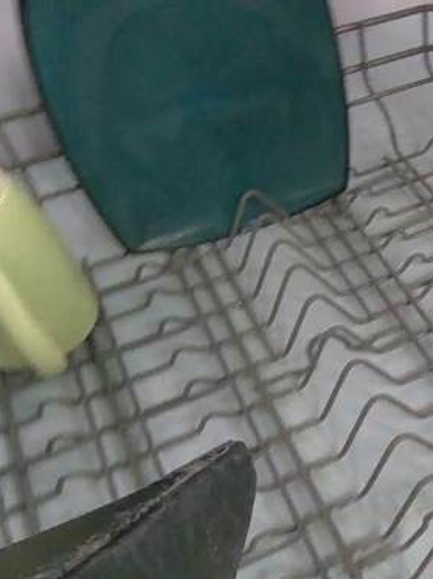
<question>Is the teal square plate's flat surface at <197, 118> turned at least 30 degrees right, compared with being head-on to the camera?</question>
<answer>No.</answer>
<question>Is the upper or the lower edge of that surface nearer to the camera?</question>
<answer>Upper.</answer>
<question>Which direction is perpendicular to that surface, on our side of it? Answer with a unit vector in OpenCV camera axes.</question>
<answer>(0.25, 0.56, -0.79)</answer>
